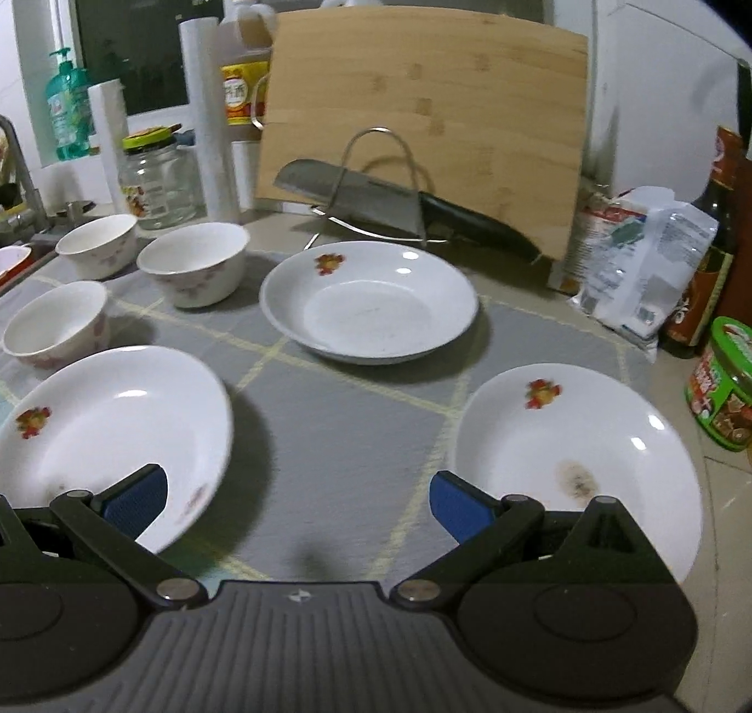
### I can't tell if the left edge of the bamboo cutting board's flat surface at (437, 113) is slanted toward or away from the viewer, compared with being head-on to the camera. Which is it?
Away from the viewer.

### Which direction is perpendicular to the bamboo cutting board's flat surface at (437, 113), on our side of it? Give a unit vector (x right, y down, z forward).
x=-0.31, y=0.31, z=-0.90

